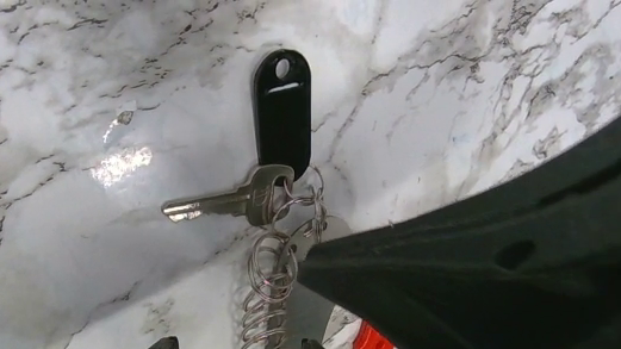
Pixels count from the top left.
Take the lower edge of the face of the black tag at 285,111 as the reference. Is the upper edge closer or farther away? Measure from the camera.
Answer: Closer
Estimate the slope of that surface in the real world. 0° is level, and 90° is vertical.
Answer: 1°
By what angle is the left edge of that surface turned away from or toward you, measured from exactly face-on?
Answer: Toward by 37°
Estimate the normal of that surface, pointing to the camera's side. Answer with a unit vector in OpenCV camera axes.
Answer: x=0.63, y=0.22, z=-0.74
